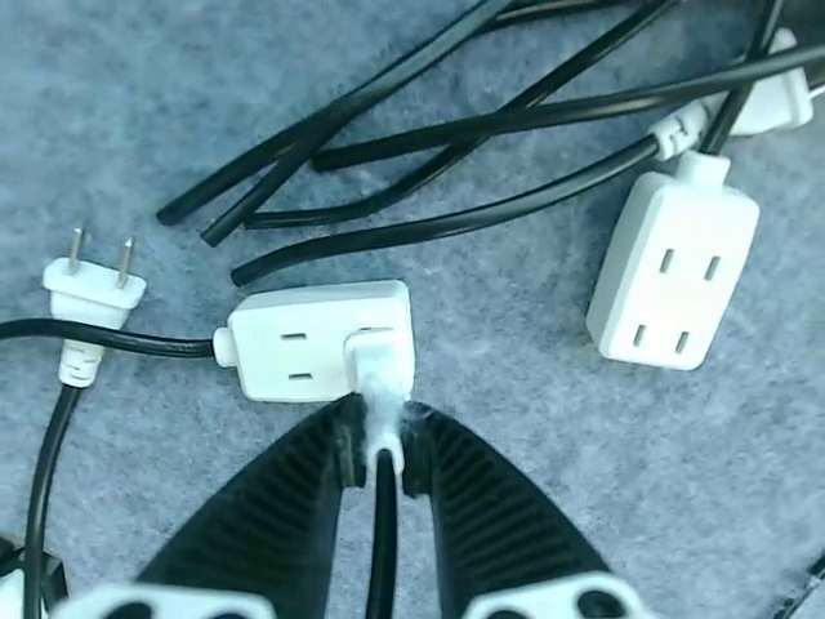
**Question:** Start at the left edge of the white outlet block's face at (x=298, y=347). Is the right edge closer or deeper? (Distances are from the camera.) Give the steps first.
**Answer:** Normal (right, down, forward): [-0.08, 0.29, -0.95]
Result: Closer.

